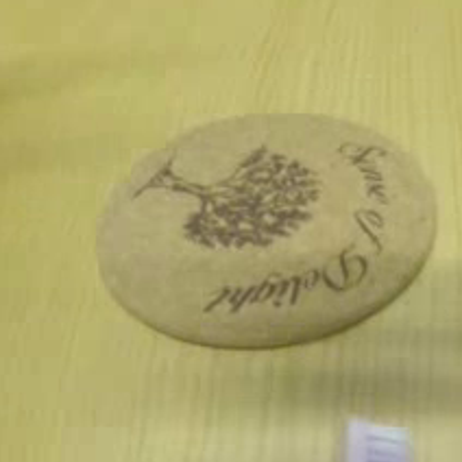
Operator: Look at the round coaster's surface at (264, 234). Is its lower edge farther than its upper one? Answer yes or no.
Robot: no
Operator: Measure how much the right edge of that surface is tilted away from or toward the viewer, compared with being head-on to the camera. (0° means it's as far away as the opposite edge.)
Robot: 7 degrees toward the viewer
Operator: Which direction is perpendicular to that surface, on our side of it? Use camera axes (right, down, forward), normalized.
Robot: [-0.14, -0.65, -0.75]
